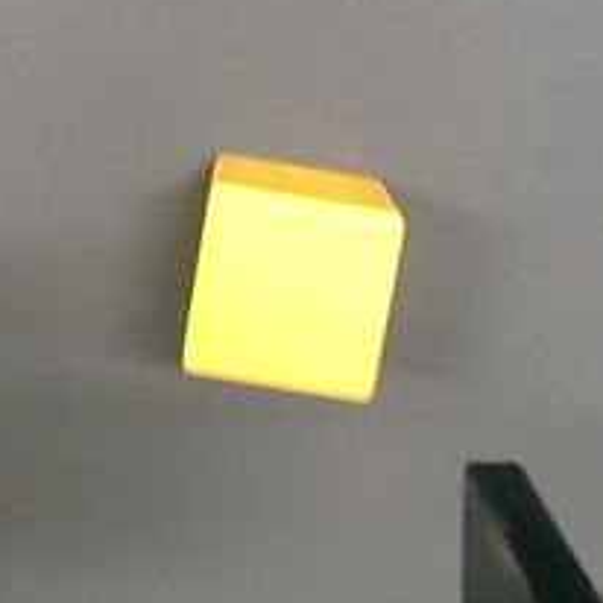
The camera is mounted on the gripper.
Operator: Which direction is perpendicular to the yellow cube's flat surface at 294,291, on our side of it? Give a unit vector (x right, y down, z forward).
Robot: (0.06, 0.25, -0.97)
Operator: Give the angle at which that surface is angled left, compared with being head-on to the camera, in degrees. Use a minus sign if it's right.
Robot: -3
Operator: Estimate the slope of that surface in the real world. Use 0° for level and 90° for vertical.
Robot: 1°
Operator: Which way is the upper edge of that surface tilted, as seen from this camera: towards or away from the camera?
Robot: towards
